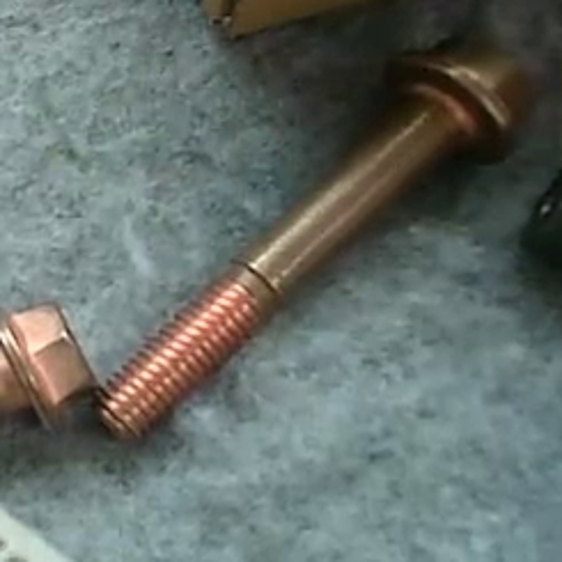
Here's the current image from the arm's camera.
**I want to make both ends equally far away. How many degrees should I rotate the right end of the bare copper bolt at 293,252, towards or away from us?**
turn it towards us by 17°

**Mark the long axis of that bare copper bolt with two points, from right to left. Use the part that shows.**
504,52 and 108,427

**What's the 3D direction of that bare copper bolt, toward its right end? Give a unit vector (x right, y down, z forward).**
x=0.68, y=-0.69, z=0.25

